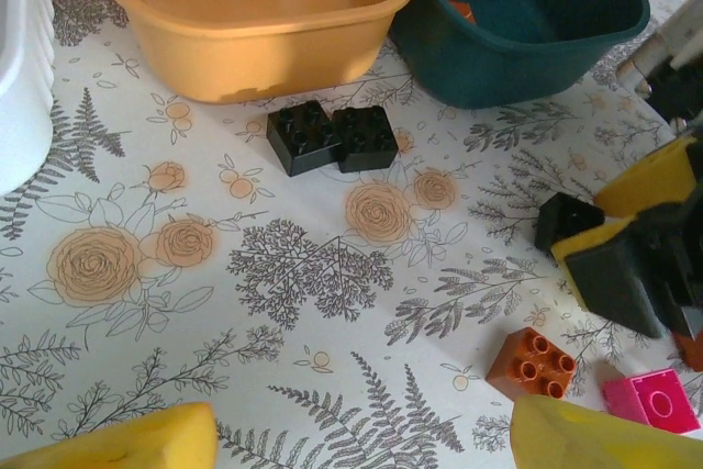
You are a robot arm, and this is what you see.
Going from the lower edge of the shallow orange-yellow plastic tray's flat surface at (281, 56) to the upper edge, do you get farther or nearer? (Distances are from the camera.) Nearer.
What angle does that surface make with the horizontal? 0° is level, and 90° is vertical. 81 deg.
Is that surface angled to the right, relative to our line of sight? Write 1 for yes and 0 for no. 1
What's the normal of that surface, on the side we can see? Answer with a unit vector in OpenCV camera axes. [0.33, 0.93, -0.19]
